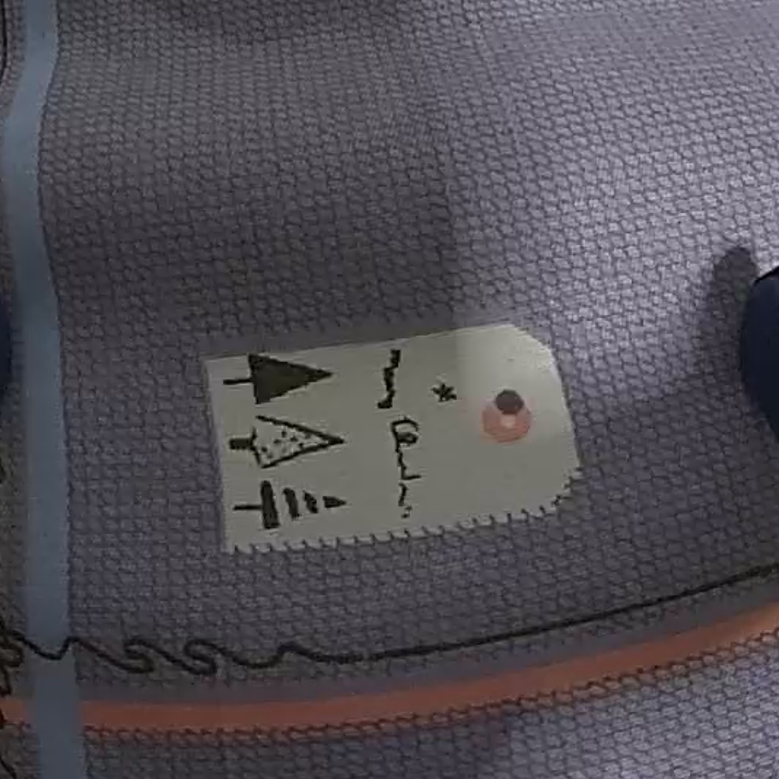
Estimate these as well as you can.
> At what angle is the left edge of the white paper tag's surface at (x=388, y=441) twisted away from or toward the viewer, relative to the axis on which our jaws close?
Away by 1 degree.
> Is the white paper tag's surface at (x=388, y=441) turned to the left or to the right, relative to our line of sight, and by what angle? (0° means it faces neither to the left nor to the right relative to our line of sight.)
0 degrees.
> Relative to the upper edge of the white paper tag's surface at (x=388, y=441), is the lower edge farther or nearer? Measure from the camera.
Nearer.
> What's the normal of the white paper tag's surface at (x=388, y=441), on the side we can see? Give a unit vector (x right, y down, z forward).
x=0.00, y=-0.20, z=-0.98
